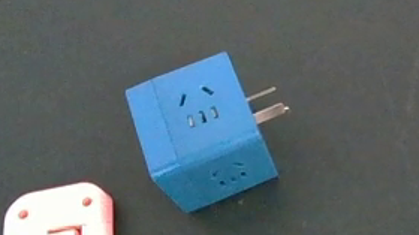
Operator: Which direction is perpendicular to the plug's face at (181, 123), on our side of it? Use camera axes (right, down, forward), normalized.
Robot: (-0.26, -0.45, -0.86)
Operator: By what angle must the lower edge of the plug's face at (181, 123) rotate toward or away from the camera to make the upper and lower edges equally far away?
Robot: Turn it away from the camera by 27 deg
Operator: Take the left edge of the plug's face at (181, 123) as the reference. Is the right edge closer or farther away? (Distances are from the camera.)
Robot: Closer
